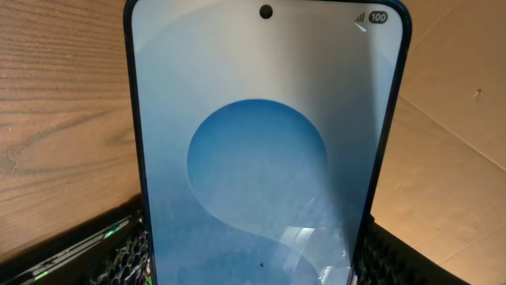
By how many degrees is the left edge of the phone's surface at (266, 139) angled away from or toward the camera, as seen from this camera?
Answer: 0 degrees
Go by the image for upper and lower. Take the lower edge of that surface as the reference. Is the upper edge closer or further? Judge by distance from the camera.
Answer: closer
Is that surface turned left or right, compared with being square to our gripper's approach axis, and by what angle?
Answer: left by 2 degrees
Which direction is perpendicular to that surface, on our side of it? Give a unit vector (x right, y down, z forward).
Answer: (-0.05, 0.30, -0.95)
